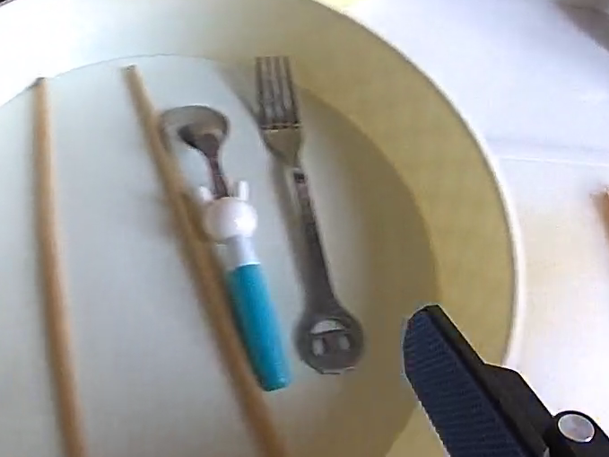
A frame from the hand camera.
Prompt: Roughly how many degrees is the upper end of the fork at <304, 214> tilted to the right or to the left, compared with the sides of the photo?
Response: To the left by 12°

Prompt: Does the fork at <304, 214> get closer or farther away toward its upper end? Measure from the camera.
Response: Farther away

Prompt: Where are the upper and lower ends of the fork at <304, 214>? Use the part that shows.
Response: <266, 55> and <336, 373>

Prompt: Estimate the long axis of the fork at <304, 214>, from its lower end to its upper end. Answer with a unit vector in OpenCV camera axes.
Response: x=-0.19, y=-0.88, z=0.43

